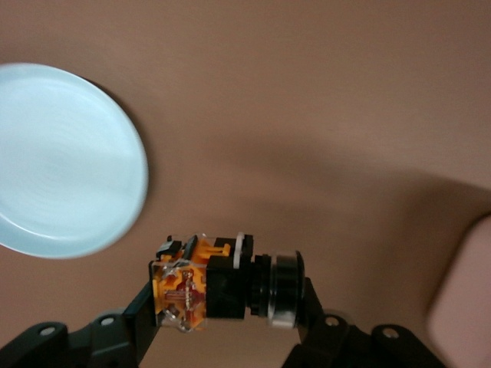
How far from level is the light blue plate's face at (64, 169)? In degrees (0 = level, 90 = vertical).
1 degree
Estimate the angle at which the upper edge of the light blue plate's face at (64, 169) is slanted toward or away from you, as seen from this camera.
toward by 14 degrees
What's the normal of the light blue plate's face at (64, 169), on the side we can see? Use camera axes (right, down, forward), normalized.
(0.07, 0.25, -0.97)
